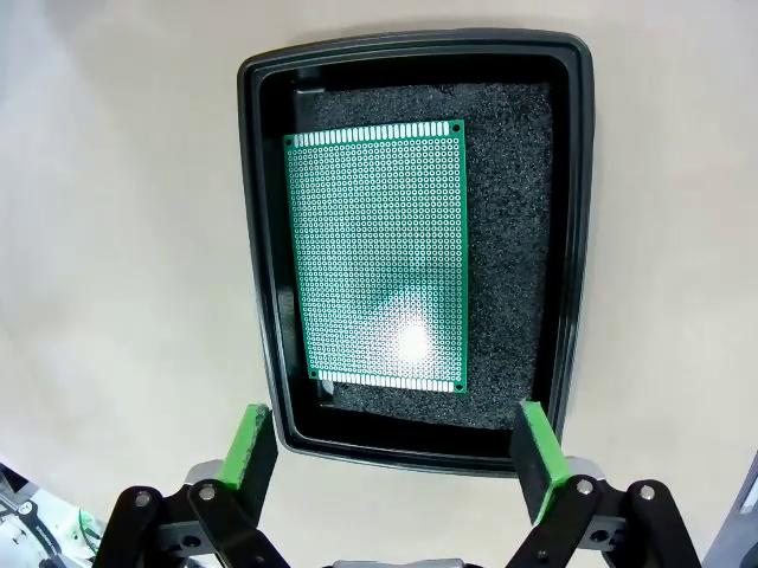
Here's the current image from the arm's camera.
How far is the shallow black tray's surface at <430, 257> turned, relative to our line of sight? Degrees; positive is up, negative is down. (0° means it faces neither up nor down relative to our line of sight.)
-12

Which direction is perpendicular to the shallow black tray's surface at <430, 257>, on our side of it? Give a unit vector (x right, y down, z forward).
(-0.24, 0.27, -0.93)

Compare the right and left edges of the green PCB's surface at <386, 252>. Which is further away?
The left edge

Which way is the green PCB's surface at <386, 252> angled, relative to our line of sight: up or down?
Down

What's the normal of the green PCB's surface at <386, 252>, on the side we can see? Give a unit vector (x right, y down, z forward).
(-0.23, 0.28, -0.93)

